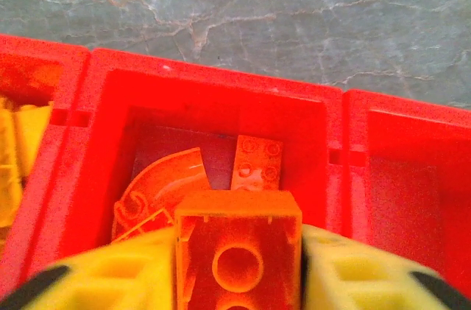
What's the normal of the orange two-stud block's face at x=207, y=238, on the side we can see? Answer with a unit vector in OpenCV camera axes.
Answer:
x=0.01, y=0.09, z=-1.00
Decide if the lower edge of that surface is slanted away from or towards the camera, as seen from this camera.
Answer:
away
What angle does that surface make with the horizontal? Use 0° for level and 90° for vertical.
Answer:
19°
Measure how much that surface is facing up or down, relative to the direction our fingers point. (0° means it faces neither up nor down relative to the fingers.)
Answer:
25° up
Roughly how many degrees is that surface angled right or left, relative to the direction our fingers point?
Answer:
1° right
